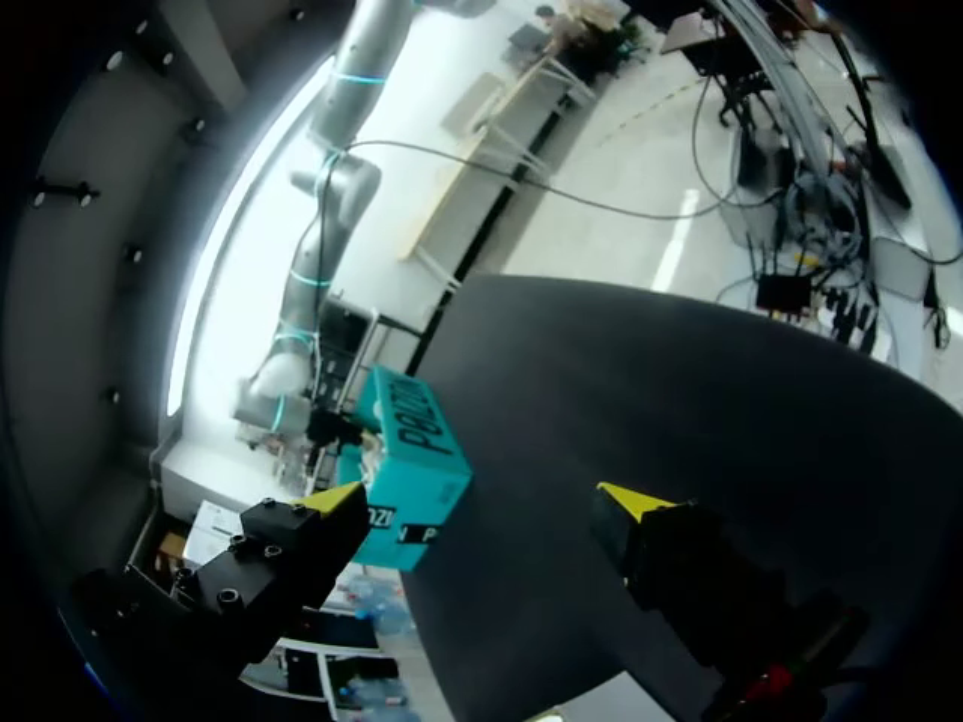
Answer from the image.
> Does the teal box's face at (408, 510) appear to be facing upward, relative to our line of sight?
no
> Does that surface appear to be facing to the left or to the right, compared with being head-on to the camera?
to the right
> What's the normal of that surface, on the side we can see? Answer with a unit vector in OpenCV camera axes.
[0.37, 0.33, -0.87]
